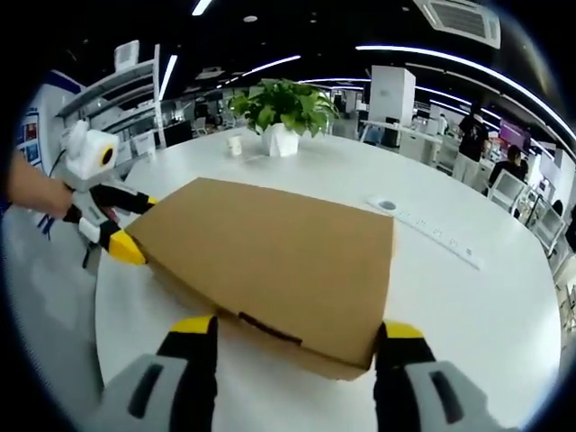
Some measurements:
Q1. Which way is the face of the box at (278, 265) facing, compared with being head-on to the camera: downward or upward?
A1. upward

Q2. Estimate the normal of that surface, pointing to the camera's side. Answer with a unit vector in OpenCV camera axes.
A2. x=-0.03, y=-0.83, z=-0.56

